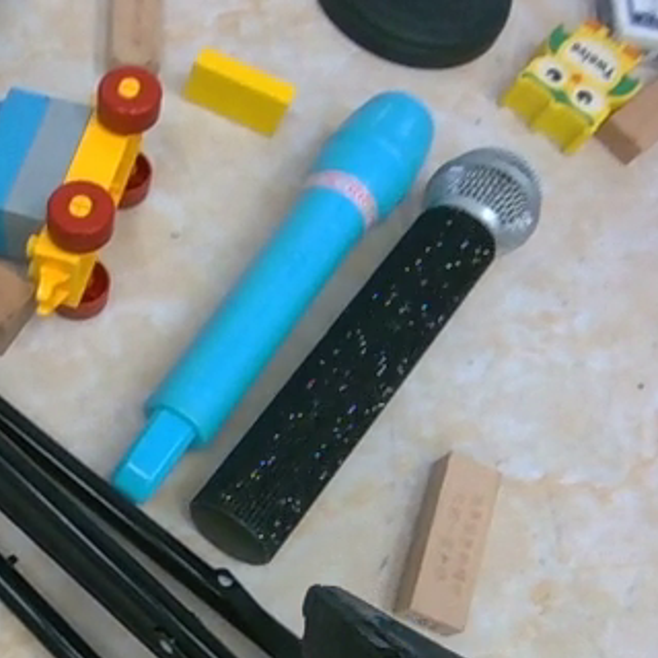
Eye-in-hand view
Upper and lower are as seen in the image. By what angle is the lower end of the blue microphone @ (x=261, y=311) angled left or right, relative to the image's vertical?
Left by 36 deg
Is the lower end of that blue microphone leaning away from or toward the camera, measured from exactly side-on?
Toward
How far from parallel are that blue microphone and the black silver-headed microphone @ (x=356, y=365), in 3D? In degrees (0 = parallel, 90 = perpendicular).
2 deg
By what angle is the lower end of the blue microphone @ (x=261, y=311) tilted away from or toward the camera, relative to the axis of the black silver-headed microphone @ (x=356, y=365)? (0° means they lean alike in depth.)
Away by 1 deg
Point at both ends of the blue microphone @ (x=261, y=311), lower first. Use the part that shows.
(x=127, y=496) and (x=415, y=98)
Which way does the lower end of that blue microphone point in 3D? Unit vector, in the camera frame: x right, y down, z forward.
[-0.46, 0.70, -0.55]
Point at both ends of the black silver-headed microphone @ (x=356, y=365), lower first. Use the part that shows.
(x=220, y=549) and (x=512, y=153)
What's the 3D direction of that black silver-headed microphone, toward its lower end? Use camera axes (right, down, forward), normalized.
[-0.49, 0.67, -0.56]
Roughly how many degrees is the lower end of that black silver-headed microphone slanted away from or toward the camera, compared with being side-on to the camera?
Toward by 36 deg
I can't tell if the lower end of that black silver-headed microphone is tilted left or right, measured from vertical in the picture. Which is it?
Left
